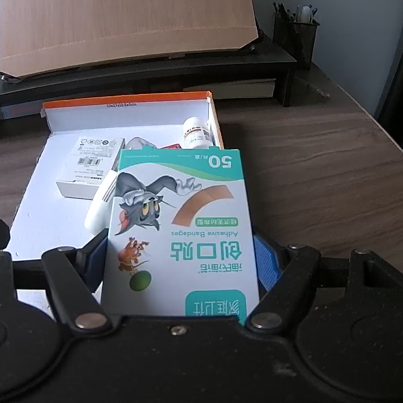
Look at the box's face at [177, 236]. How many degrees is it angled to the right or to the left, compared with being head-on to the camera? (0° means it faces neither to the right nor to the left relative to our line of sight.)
0 degrees

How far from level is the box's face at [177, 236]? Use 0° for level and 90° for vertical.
9 degrees

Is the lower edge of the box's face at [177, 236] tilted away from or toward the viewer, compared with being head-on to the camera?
toward

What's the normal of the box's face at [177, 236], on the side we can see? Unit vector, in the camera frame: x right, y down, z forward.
[0.06, -0.52, -0.85]

